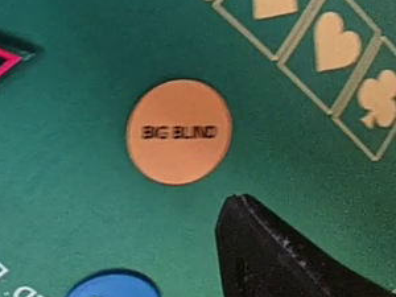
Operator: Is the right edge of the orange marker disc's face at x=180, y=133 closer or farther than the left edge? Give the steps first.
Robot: Normal (right, down, forward): x=0.30, y=0.18, z=-0.94
Result: Farther
